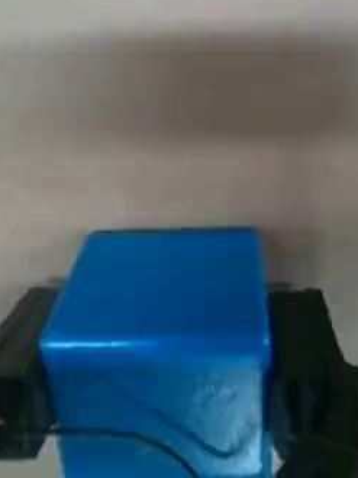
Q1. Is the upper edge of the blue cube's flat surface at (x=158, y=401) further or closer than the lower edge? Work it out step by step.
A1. Normal (right, down, forward): (-0.08, 0.48, -0.87)
Result: Closer.

